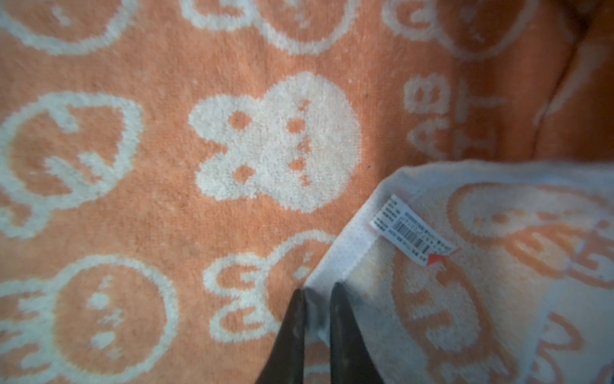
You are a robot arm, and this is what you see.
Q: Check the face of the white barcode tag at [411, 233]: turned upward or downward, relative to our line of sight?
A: down
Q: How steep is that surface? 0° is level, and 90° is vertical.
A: 2°
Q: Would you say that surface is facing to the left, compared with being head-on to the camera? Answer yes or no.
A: no
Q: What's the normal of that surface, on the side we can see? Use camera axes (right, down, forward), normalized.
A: [0.11, 0.17, -0.98]
